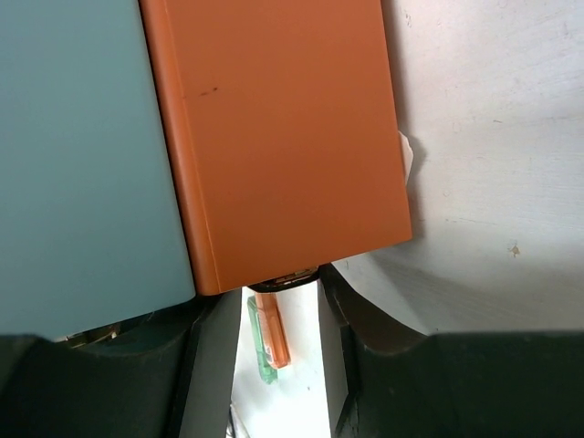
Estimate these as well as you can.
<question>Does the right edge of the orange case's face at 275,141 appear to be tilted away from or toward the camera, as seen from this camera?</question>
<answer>away from the camera</answer>
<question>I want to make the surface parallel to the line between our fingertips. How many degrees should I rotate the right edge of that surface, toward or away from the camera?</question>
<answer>turn it 25° toward the camera</answer>
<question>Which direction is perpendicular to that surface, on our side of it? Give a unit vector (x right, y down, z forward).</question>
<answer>x=0.41, y=0.05, z=-0.91</answer>
